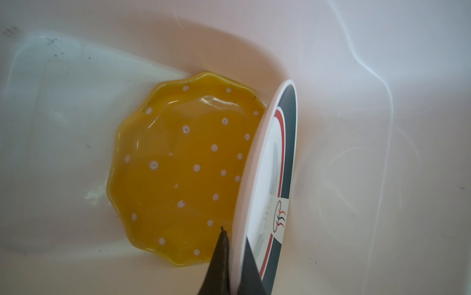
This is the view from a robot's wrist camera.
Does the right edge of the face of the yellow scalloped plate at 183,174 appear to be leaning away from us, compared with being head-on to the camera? Yes
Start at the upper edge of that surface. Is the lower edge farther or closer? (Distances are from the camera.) Farther
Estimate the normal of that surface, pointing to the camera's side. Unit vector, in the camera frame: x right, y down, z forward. (0.43, 0.10, -0.90)
